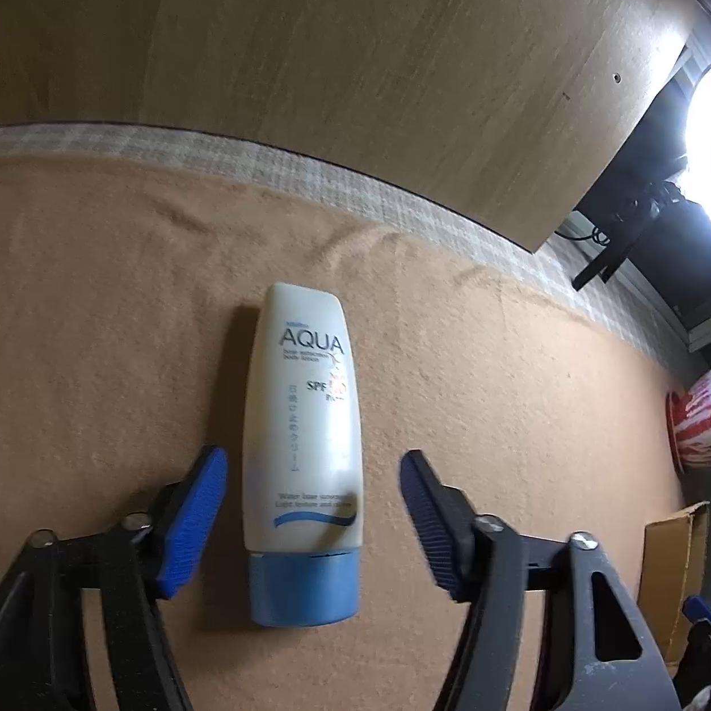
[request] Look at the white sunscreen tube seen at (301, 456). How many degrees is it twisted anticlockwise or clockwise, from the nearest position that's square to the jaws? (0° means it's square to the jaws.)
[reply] 2° anticlockwise
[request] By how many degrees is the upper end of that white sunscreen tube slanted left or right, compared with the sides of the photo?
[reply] 1° left
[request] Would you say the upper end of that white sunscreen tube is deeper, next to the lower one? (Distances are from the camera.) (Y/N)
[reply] Y
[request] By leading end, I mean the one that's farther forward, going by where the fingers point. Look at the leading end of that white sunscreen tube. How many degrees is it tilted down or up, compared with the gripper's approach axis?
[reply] 49° up
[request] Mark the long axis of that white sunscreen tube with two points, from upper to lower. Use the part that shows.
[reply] (298, 282) and (306, 627)
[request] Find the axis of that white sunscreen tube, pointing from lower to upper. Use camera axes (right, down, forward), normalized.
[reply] (-0.08, -0.89, 0.44)
